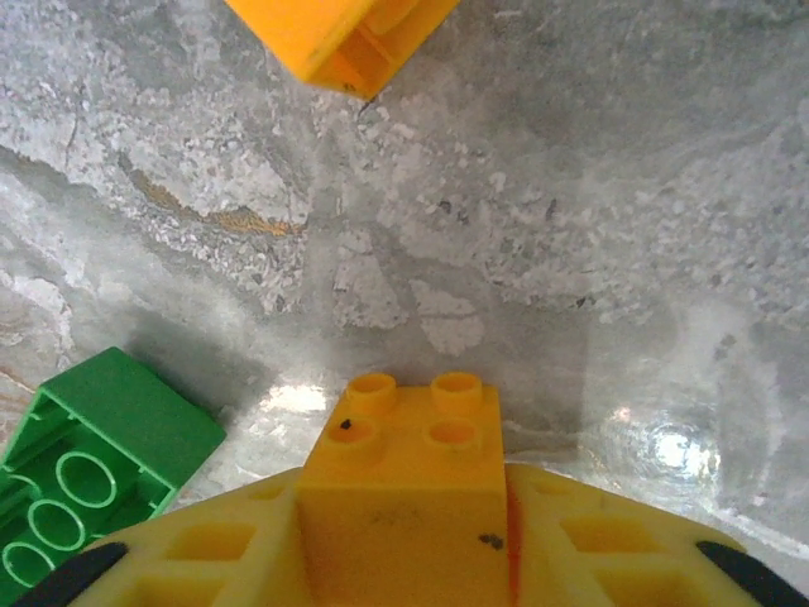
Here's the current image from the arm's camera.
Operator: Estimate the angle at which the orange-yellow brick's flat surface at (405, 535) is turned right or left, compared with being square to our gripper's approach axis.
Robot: 6 deg left
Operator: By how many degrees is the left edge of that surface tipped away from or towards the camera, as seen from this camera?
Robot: 8 deg away
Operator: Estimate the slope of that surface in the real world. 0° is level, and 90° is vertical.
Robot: 4 deg
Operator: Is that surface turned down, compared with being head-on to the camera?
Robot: yep
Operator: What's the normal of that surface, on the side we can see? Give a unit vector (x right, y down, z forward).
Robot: (-0.11, 0.29, -0.95)
